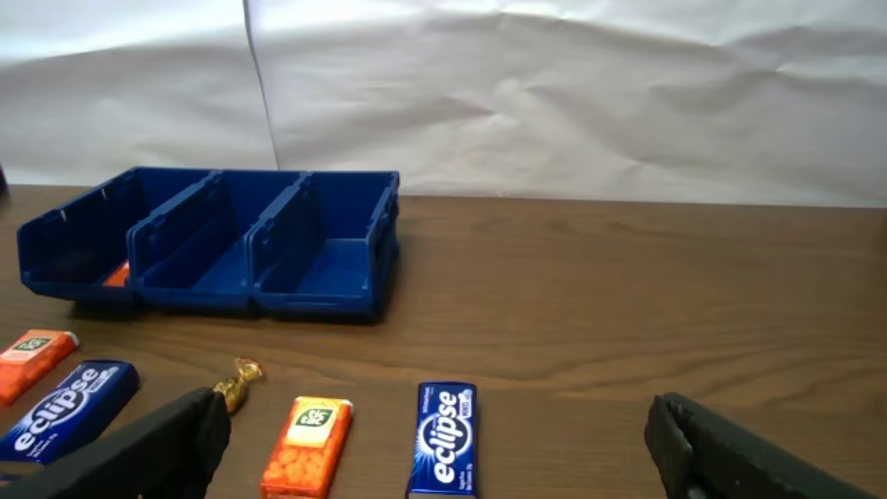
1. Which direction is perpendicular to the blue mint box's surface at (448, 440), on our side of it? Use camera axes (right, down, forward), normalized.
[0.00, -0.86, -0.50]
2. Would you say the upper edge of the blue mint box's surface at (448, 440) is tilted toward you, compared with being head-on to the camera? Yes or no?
No.
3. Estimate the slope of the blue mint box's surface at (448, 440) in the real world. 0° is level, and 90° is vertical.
1 degree.
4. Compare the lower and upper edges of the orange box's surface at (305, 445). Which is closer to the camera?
The lower edge.
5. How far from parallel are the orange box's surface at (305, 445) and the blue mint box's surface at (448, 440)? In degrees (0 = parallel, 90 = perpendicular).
1 degree.
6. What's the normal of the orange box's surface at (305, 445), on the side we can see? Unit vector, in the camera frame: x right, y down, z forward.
[-0.02, -0.86, -0.51]
